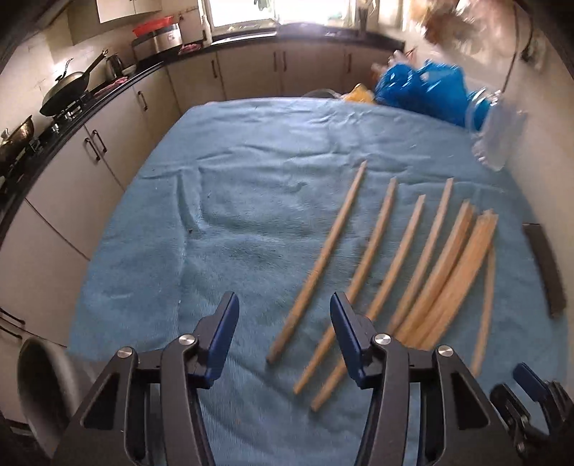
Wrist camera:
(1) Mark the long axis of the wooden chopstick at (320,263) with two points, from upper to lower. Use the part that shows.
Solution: (365,160) and (269,362)
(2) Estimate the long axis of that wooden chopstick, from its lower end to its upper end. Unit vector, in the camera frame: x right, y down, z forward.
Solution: (0.45, -0.74, 0.49)
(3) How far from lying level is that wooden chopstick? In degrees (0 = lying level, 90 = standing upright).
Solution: 0 degrees
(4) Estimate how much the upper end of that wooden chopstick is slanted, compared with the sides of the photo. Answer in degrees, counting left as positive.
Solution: -25
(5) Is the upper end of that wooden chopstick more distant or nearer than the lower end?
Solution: more distant
